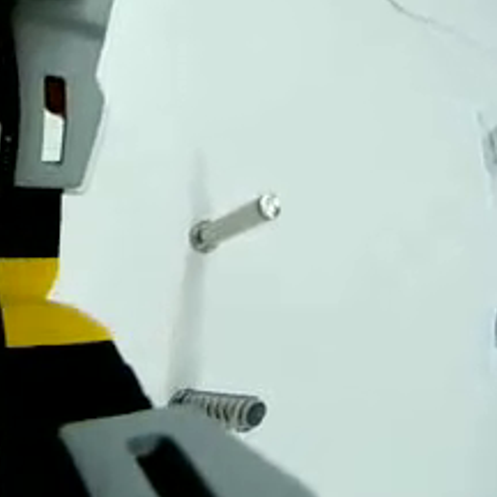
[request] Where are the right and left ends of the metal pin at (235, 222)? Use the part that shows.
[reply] (279, 200) and (190, 242)
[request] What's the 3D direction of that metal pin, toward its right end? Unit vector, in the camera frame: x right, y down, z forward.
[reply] x=0.58, y=-0.18, z=-0.79
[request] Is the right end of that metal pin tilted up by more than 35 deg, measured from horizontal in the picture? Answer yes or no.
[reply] No
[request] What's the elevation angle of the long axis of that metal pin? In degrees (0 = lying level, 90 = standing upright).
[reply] 89 deg
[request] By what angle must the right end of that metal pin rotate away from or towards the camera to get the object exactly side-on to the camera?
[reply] Turn it away from the camera by 54 deg
